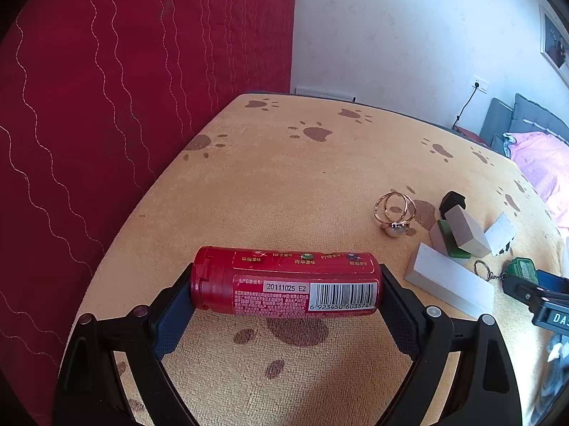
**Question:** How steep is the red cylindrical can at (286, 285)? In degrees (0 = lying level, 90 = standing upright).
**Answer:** 1°

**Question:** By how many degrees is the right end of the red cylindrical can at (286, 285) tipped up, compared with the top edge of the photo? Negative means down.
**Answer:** -2

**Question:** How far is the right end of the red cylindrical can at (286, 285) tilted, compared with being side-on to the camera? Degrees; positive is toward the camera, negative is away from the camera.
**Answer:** -2

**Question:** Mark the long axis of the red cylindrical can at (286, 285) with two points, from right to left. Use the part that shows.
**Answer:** (381, 283) and (190, 276)

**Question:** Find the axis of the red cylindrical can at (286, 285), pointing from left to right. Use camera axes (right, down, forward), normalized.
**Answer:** x=1.00, y=0.04, z=0.00

